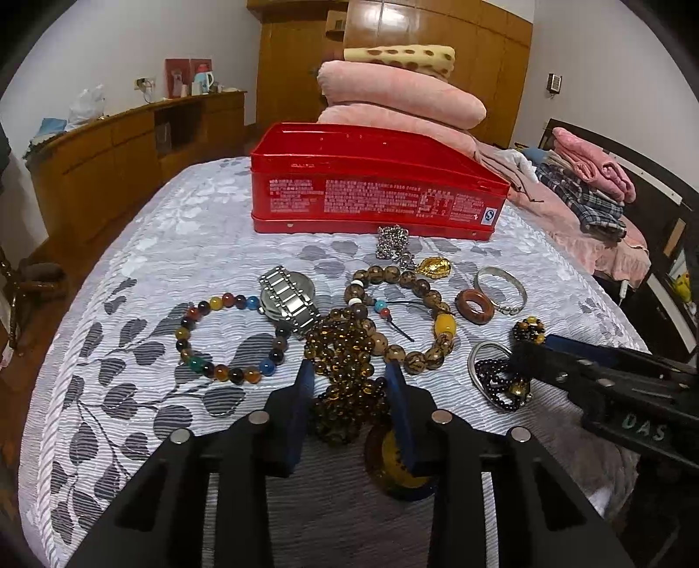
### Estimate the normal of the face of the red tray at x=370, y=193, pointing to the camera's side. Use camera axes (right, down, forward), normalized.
x=0.16, y=0.64, z=-0.75

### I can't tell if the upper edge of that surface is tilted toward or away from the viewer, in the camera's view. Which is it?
Toward

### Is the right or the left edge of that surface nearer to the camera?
Left

